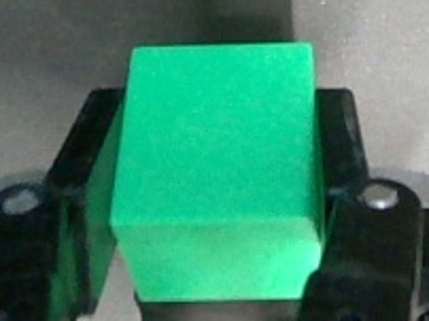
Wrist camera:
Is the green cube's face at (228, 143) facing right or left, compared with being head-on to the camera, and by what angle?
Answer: Left by 3 deg.
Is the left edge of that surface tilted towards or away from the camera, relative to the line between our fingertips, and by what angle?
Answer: Towards the camera by 1 deg.
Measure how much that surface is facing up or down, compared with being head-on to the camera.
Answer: Up by 32 deg.
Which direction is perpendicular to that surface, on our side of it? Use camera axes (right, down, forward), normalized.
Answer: x=-0.05, y=-0.51, z=-0.86
